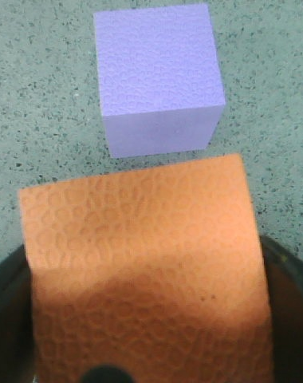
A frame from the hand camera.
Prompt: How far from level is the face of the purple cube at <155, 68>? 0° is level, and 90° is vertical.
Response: 1 degree

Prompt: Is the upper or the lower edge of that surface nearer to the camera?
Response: Lower

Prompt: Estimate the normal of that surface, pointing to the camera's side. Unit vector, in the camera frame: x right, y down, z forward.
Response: x=0.02, y=-0.28, z=-0.96

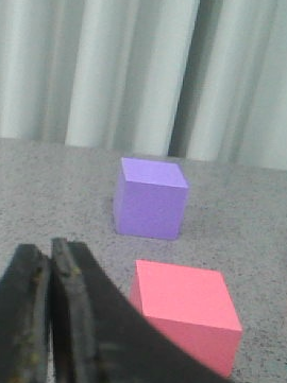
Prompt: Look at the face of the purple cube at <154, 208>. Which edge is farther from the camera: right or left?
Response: Right

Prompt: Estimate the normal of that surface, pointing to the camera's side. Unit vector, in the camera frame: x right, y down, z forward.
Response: x=0.12, y=0.45, z=-0.88

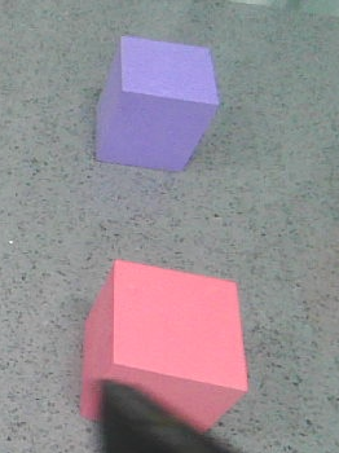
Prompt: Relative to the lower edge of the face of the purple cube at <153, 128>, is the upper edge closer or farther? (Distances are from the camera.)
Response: Closer

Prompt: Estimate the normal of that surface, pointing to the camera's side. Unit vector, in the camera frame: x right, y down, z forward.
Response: x=0.07, y=0.74, z=-0.67

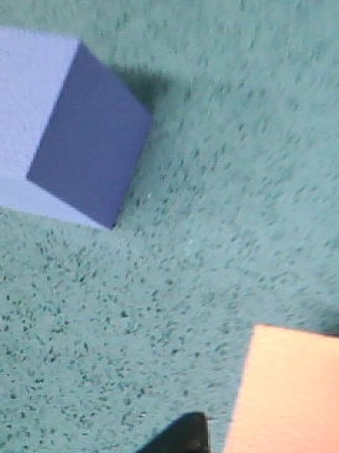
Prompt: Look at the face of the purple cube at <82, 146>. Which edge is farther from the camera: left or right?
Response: Right

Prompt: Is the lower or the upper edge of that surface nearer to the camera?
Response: Upper

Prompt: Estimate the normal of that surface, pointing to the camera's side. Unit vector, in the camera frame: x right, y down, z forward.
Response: x=0.86, y=0.21, z=-0.47

